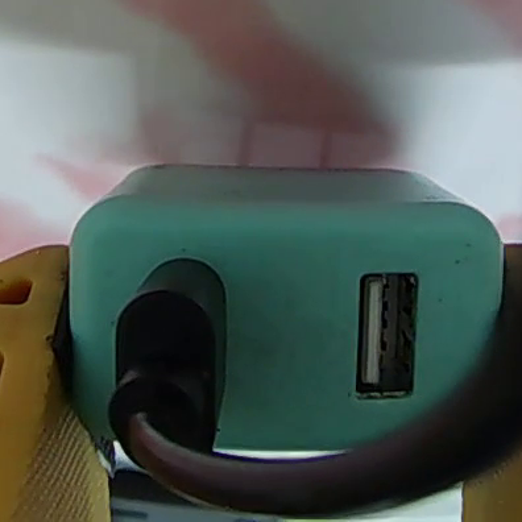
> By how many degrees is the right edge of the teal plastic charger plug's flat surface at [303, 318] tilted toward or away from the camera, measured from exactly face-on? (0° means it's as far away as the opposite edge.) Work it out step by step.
Normal (right, down, forward): x=-0.04, y=0.37, z=-0.93
Result: 0 deg.
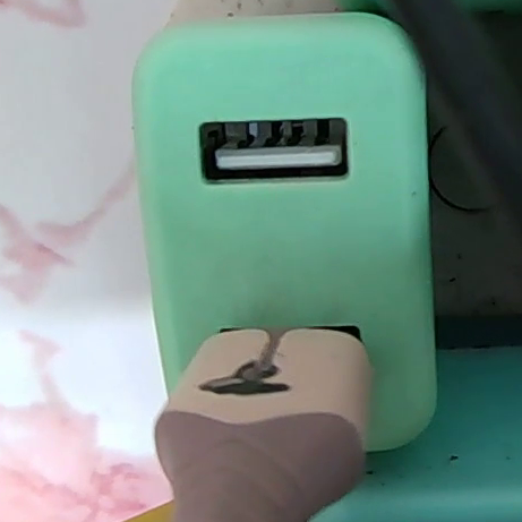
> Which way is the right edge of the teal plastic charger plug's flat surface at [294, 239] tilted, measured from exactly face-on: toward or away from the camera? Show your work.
Normal (right, down, forward): x=-0.20, y=0.27, z=-0.94
Result: Toward.
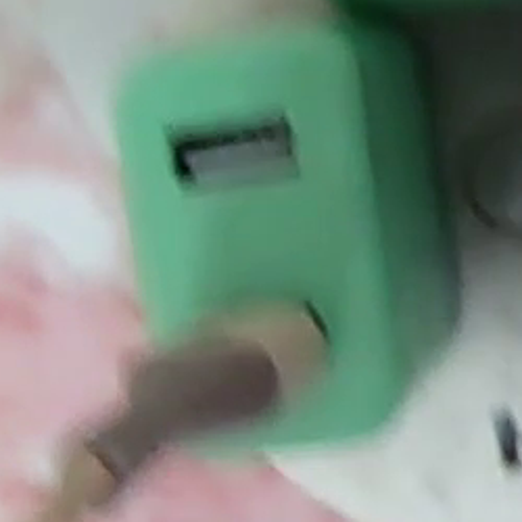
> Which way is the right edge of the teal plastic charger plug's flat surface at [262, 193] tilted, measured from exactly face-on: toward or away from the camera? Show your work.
Normal (right, down, forward): x=-0.21, y=0.12, z=-0.97
Result: Toward.
